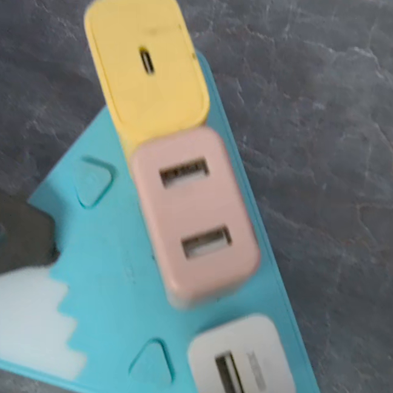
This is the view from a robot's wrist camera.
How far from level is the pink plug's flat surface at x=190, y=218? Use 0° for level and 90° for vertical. 14 degrees
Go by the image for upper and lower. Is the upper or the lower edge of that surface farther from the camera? the upper edge
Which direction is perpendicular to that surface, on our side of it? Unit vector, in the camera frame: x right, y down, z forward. x=0.02, y=-0.43, z=-0.90
